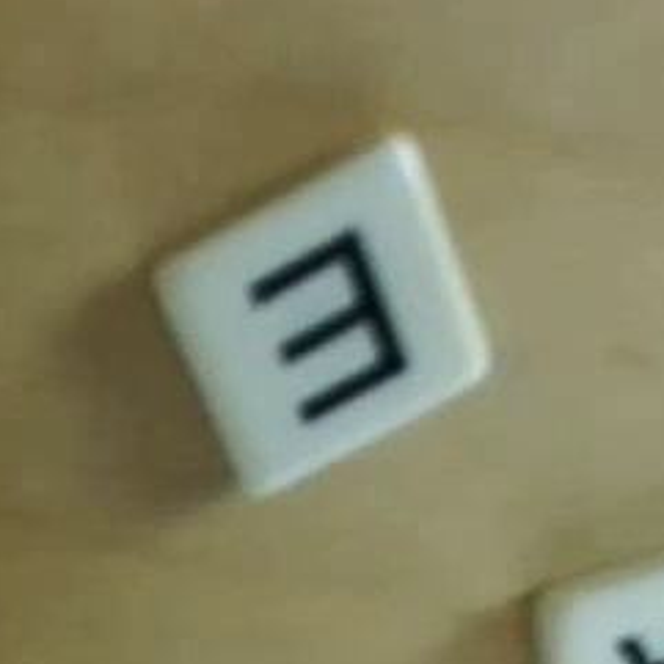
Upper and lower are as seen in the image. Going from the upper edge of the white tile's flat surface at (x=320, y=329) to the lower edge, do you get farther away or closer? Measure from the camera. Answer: farther away
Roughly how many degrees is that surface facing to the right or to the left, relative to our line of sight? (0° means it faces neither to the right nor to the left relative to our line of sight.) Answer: right by 17 degrees
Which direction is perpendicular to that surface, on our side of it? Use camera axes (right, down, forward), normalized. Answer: x=0.29, y=0.23, z=-0.93
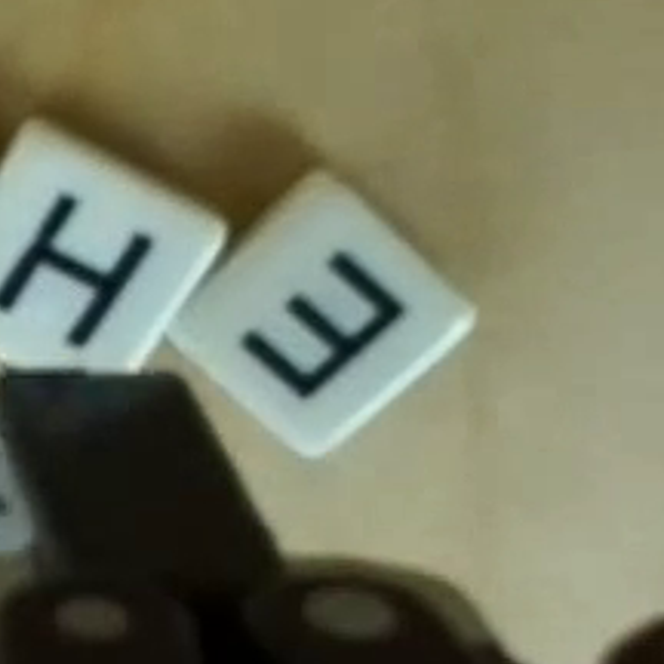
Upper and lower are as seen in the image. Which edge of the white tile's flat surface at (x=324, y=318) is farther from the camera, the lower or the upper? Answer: lower
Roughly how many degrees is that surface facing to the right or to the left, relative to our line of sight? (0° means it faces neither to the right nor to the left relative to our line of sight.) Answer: right by 14 degrees
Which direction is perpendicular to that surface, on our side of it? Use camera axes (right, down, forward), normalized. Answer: x=0.22, y=0.40, z=-0.89
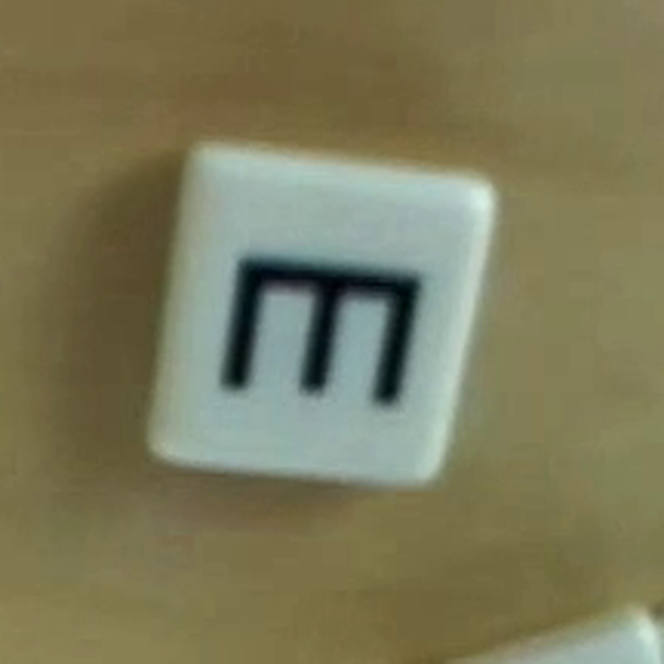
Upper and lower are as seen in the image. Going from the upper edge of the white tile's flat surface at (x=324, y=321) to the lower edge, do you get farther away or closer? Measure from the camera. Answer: farther away
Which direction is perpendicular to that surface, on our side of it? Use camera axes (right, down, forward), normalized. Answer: x=0.16, y=0.32, z=-0.94
